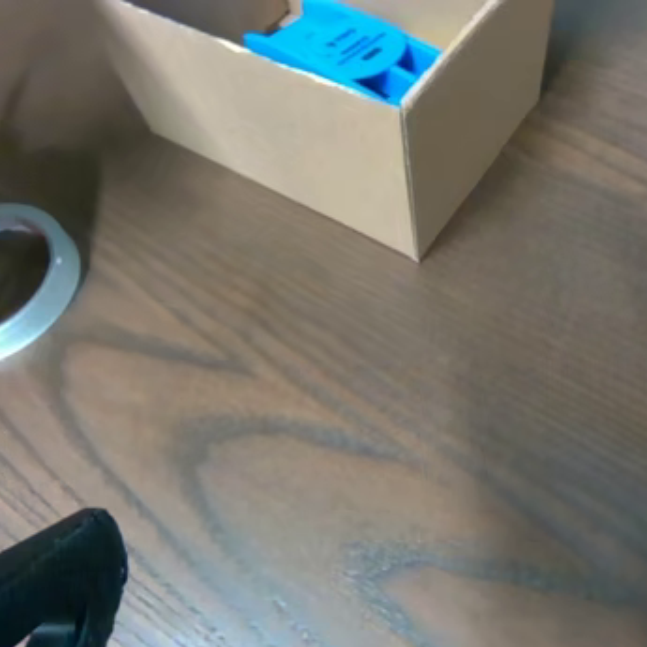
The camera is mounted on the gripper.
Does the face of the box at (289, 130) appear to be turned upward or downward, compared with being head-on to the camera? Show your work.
Normal (right, down, forward): x=-0.59, y=0.76, z=-0.29
Result: downward
